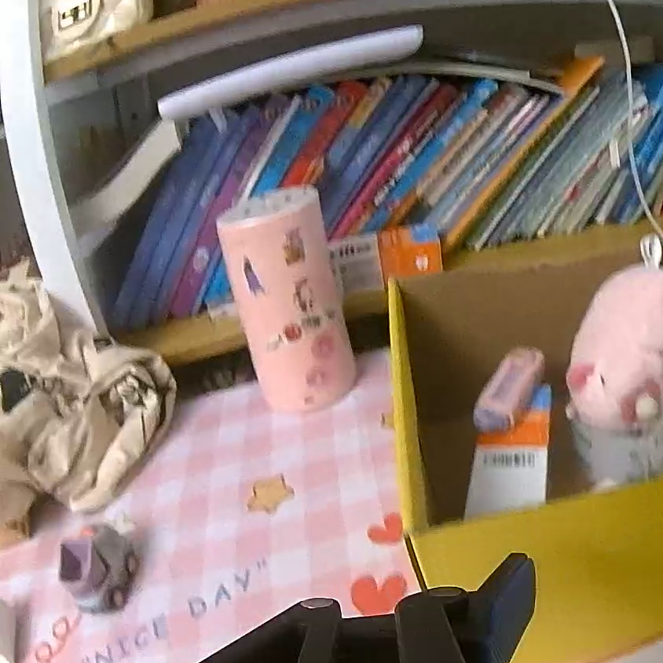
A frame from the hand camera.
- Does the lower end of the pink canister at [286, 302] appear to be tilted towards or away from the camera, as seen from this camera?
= Away from the camera.
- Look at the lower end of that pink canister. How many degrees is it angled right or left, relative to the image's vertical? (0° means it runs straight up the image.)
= Right by 16 deg.
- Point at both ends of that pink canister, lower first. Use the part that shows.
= [320, 407] and [259, 195]
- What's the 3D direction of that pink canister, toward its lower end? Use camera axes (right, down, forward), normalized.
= (0.26, 0.86, 0.43)
